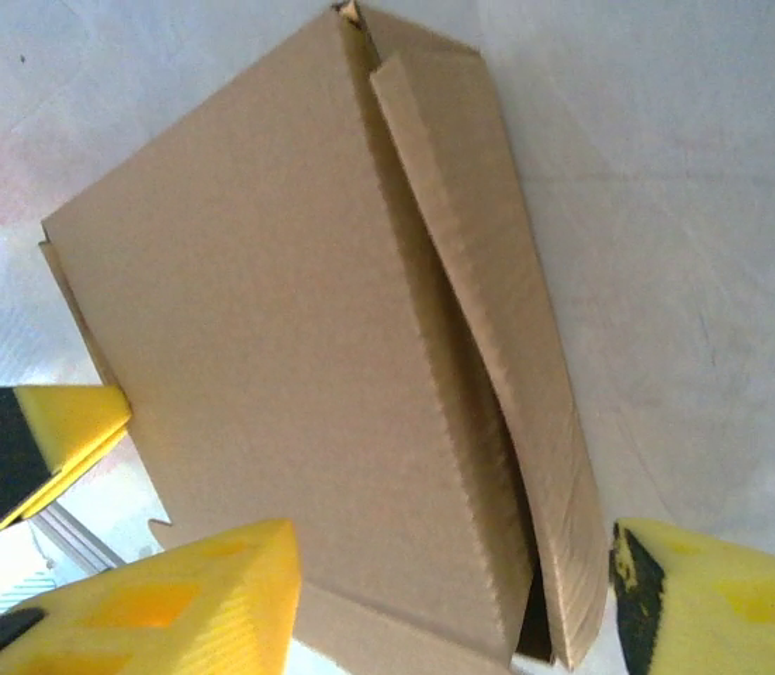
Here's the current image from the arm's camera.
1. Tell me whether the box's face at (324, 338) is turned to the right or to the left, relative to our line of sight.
To the left
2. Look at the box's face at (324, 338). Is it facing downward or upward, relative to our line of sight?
Downward
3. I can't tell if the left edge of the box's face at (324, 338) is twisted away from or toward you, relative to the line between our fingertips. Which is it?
Away from me
